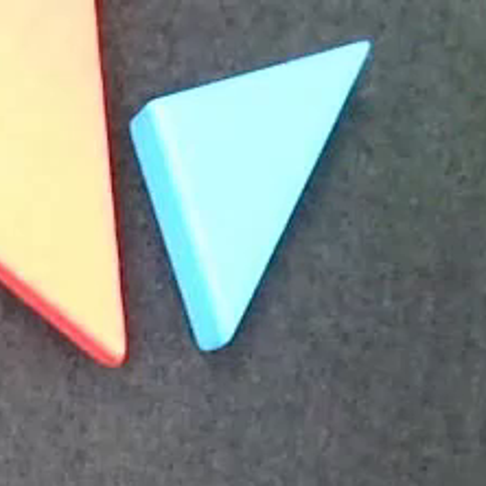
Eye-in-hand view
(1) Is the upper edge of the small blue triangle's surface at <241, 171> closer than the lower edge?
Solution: nope
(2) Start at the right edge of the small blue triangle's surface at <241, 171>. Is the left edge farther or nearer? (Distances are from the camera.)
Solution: nearer
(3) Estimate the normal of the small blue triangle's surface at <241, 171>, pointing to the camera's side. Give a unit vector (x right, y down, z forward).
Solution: (0.48, -0.24, -0.84)
